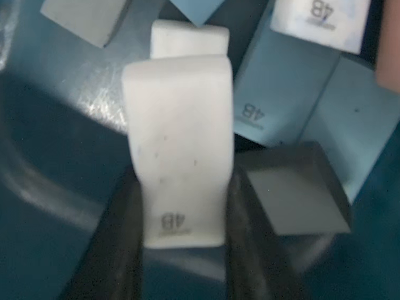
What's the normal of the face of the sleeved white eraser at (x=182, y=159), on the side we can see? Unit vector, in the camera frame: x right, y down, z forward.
x=0.03, y=0.54, z=-0.84
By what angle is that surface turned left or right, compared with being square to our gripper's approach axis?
0 degrees
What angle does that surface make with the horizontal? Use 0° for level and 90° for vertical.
6 degrees
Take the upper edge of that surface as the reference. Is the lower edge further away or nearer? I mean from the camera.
further away
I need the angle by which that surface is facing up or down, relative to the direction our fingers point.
17 degrees up
